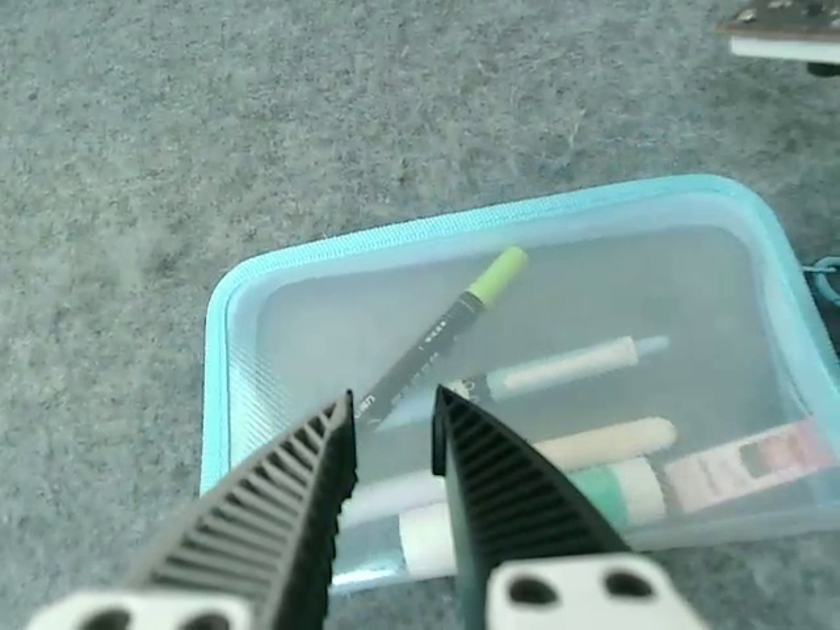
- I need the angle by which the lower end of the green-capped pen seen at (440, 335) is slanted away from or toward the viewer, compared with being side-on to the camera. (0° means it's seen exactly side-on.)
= 2 degrees toward the viewer
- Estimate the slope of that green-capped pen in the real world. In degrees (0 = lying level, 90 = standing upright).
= 3 degrees
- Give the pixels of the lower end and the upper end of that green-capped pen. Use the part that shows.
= (359, 420) and (522, 249)
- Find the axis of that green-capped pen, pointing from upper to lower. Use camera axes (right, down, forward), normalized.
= x=-0.69, y=0.72, z=-0.03
